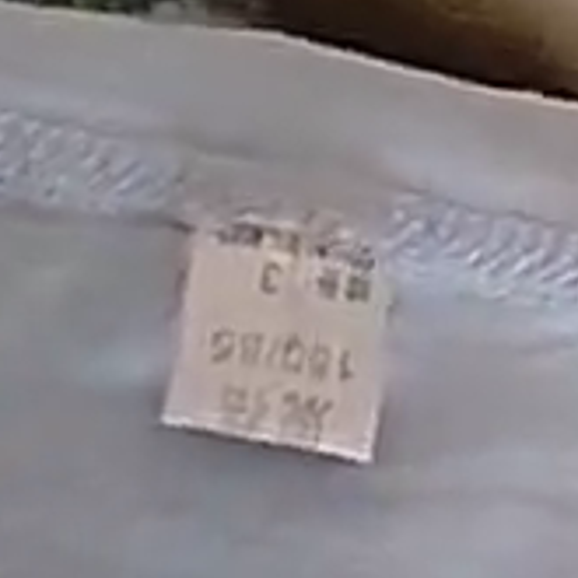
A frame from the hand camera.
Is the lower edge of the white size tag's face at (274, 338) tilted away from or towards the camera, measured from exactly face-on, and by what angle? 14° towards
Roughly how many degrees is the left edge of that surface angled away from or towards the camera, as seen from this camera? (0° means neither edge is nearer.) 5° towards
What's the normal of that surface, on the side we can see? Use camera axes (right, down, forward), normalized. [0.08, -0.27, -0.96]
